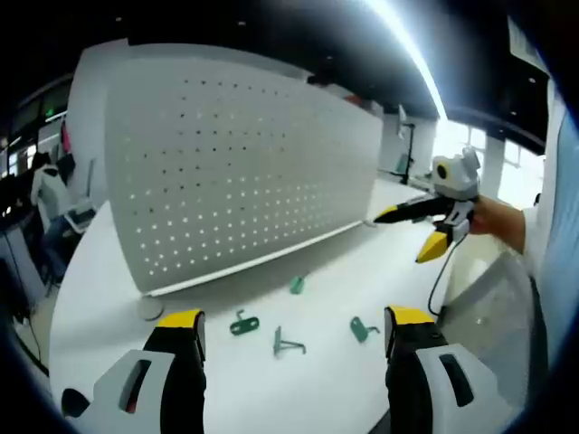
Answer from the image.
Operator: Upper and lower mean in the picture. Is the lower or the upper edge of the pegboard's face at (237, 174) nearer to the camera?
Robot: Upper.
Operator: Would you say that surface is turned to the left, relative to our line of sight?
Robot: No.
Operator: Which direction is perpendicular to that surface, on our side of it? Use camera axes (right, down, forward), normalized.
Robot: x=0.64, y=0.34, z=-0.69
